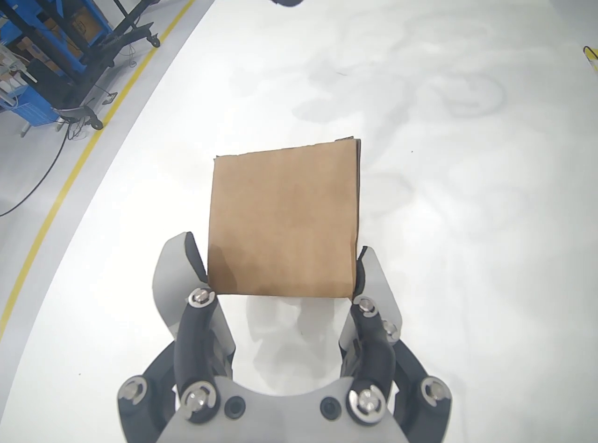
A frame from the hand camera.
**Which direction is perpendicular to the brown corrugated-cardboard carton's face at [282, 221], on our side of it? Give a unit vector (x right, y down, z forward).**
x=-0.13, y=-0.34, z=-0.93

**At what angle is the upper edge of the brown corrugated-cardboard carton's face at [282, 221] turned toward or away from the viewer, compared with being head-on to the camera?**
20 deg away.

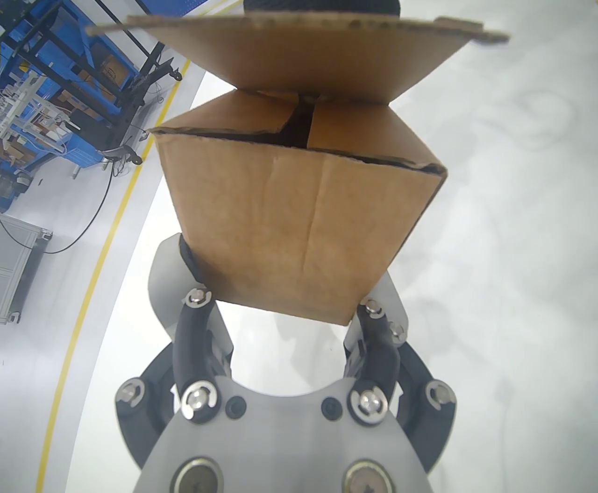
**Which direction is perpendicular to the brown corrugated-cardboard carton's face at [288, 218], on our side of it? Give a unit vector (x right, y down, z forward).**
x=-0.15, y=0.67, z=-0.72

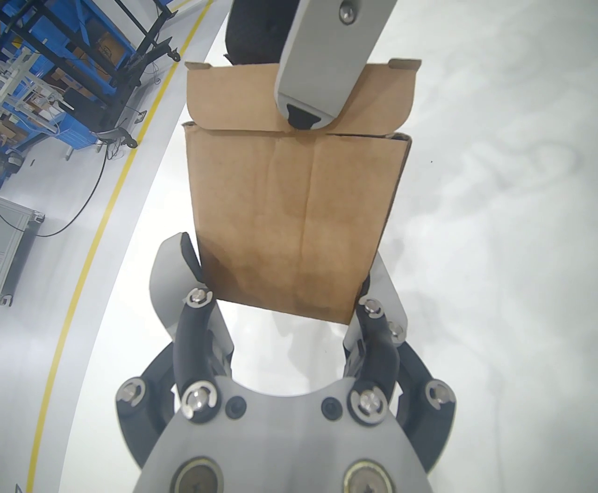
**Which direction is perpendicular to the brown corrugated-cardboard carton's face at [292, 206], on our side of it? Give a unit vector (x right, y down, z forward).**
x=-0.15, y=0.40, z=-0.90

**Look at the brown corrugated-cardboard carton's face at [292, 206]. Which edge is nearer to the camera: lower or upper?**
Upper.

